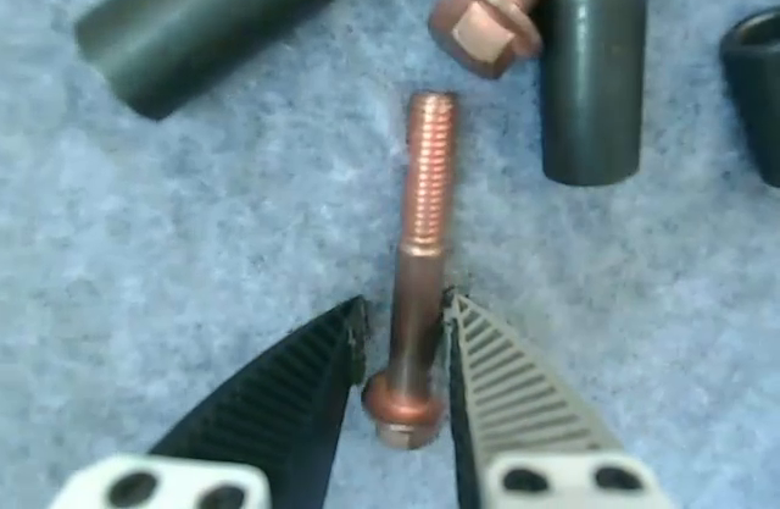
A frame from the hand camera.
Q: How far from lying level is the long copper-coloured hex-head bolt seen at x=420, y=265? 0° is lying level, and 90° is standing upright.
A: 8 deg.
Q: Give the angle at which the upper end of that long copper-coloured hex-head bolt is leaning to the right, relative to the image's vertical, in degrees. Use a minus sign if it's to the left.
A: 7
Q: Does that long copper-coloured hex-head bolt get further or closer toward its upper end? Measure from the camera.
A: Closer.
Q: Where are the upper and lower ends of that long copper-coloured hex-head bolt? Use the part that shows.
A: x=440, y=92 and x=399, y=448
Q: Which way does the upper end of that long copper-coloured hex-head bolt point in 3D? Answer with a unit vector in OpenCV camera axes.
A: [0.09, -0.92, -0.37]
